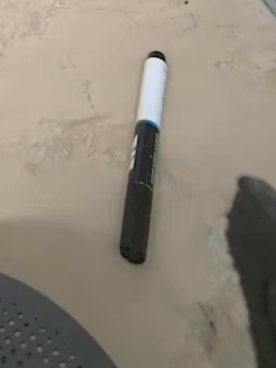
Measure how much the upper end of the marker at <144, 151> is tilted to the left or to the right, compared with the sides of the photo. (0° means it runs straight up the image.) 7° to the right
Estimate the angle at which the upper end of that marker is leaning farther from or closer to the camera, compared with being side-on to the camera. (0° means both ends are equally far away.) 37° farther from the camera
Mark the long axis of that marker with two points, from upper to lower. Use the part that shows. <156, 51> and <131, 262>
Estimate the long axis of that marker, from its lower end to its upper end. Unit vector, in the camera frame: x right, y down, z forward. [0.16, -0.83, 0.54]
